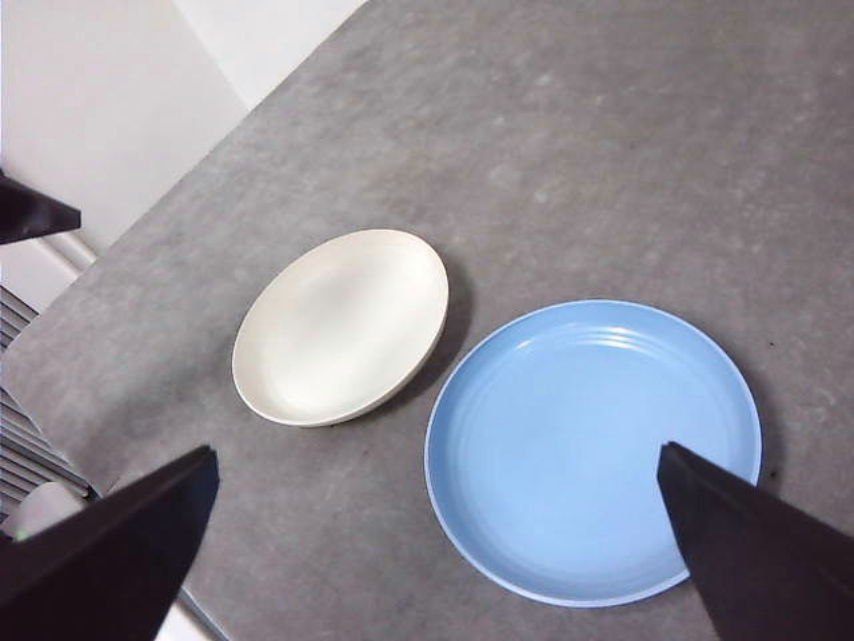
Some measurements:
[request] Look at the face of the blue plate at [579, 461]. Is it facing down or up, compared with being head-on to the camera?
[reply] Up
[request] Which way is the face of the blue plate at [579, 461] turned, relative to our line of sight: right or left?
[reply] Left
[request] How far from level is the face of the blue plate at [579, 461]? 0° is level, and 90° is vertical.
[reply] 3°
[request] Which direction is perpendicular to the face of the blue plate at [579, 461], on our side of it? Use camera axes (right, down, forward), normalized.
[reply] [-0.34, -0.56, -0.76]
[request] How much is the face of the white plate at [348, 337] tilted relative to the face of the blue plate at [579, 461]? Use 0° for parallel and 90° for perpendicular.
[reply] 8°
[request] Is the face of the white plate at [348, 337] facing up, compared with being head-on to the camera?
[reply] Yes
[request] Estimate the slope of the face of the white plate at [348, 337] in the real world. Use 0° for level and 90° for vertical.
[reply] 5°
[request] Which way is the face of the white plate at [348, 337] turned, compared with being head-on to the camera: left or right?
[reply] Left
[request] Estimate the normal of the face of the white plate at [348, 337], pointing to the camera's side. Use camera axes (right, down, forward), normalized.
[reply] [-0.43, -0.60, -0.67]
